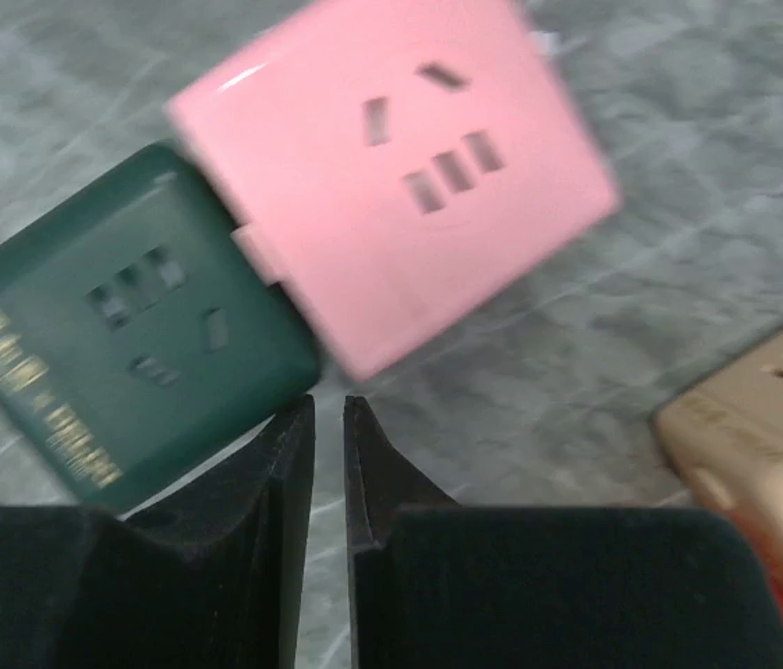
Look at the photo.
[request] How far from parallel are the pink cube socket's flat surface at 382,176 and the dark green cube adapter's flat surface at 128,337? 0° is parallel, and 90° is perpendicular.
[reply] 6°
